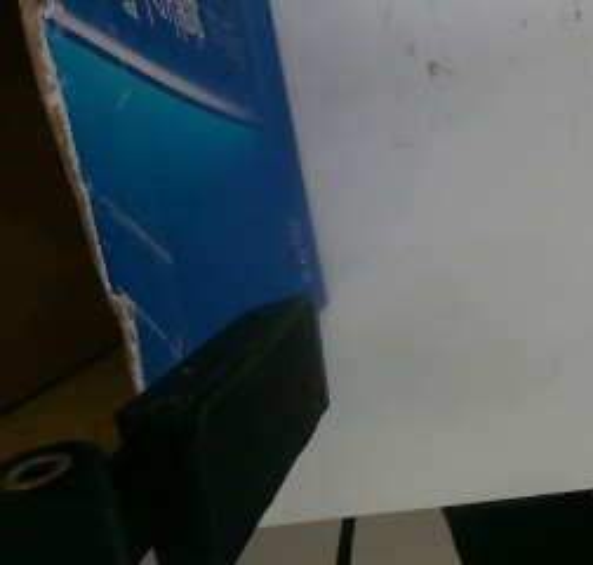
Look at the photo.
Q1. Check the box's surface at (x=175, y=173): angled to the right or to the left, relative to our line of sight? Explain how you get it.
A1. Normal (right, down, forward): [0.95, -0.11, -0.31]
Result: To the right.

